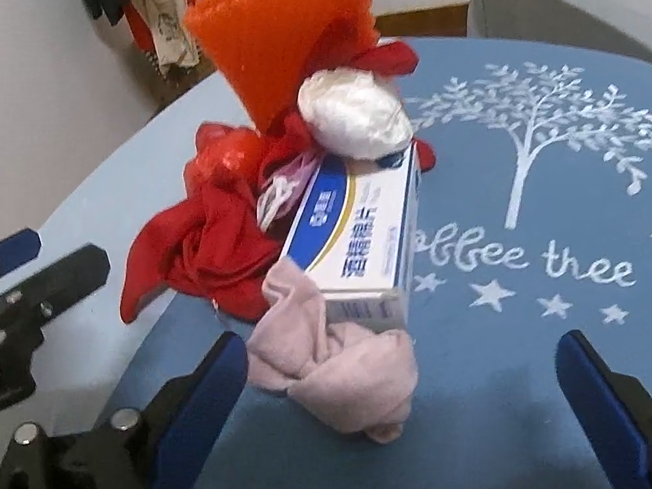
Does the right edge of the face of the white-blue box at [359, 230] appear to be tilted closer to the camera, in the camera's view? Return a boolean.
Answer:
True
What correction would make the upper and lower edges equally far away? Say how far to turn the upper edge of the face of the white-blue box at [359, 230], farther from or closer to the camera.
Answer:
Turn it closer to the camera by 46 degrees
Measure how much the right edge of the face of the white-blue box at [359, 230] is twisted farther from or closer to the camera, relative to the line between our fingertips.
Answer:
Closer to the camera by 8 degrees
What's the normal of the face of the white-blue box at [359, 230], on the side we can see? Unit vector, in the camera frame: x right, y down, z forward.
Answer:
x=-0.27, y=-0.68, z=-0.68
